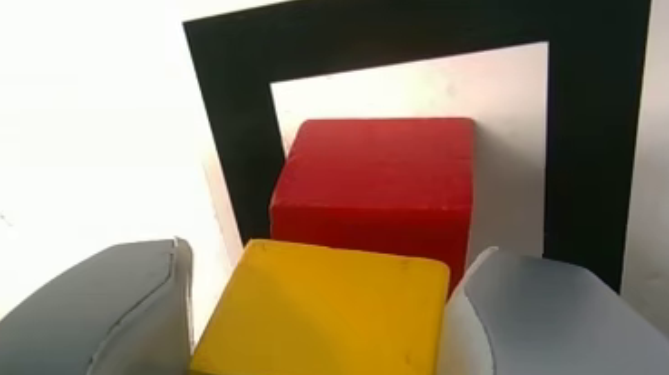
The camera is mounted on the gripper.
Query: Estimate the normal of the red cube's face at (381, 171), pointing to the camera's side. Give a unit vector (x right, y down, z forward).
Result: x=-0.04, y=-0.86, z=-0.52
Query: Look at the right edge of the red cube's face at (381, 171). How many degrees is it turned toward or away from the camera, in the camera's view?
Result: 1 degree toward
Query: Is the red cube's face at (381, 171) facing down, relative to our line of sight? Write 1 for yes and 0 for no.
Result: 0
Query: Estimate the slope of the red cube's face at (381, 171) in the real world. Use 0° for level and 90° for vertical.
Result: 89 degrees
